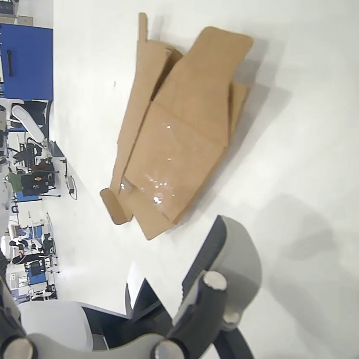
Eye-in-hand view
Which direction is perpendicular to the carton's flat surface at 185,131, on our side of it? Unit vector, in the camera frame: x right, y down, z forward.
[-0.64, 0.16, -0.75]
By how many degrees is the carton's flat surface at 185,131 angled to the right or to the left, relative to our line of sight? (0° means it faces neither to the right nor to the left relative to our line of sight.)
39 degrees left
